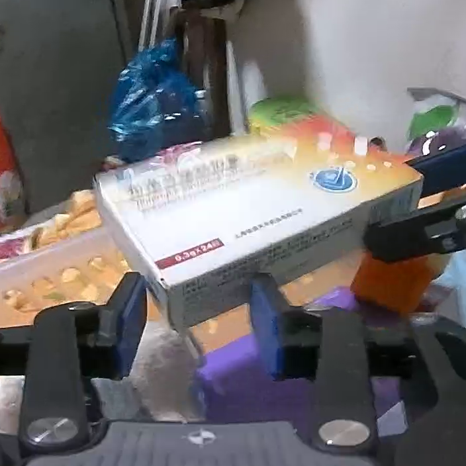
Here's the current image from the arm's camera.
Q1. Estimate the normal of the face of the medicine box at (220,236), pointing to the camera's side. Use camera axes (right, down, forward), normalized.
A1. [0.09, -0.80, -0.60]

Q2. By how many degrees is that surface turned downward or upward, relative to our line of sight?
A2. 53° up

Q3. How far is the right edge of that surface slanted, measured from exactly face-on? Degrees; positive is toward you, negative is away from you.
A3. -7

